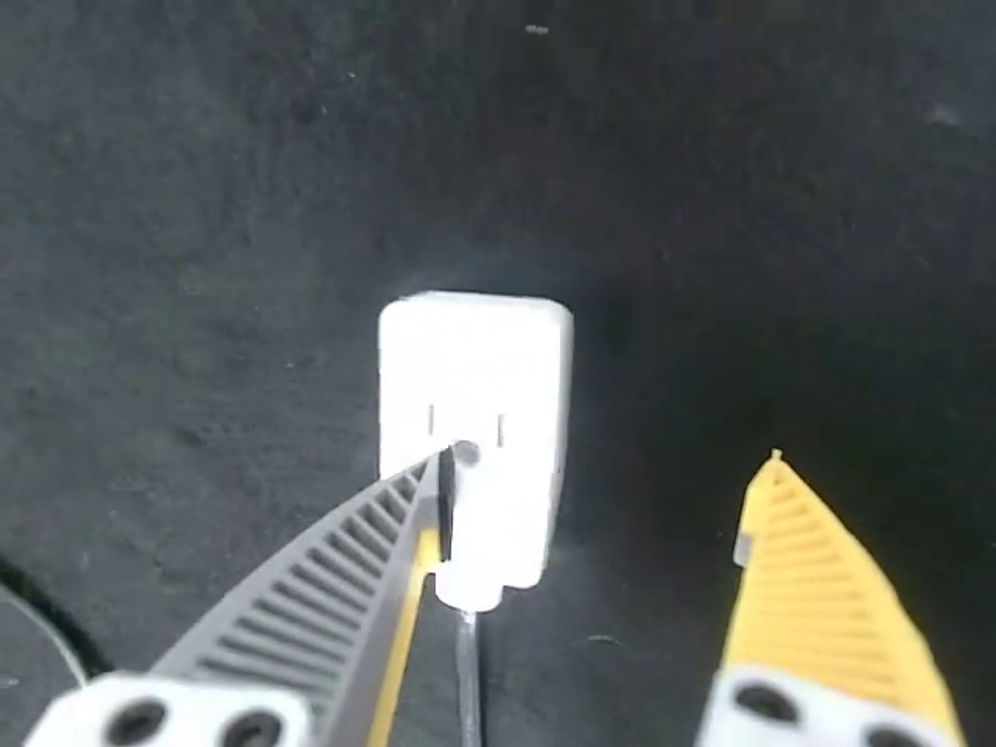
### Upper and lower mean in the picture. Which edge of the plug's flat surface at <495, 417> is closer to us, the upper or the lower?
The upper edge.

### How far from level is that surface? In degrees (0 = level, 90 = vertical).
4°.

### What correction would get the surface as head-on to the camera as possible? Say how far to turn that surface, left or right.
Turn it 9° right.

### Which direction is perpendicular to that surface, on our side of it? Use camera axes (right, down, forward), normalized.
x=-0.14, y=0.24, z=-0.96

